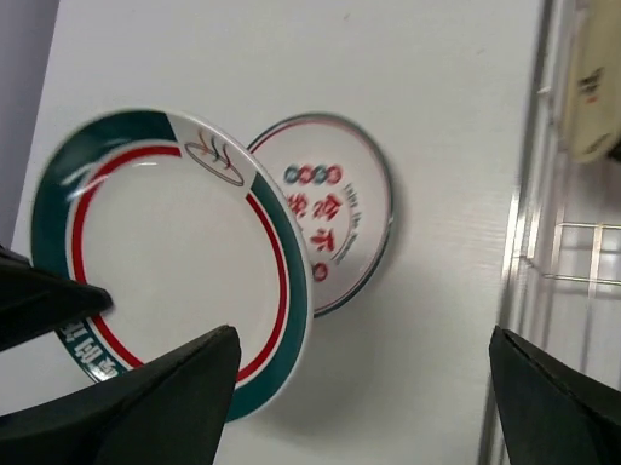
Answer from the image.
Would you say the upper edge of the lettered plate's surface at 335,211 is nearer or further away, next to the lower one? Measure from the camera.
further away

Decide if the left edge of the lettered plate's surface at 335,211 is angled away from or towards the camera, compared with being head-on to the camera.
away from the camera

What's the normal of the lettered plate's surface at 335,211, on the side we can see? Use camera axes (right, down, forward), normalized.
(-0.54, -0.17, -0.82)

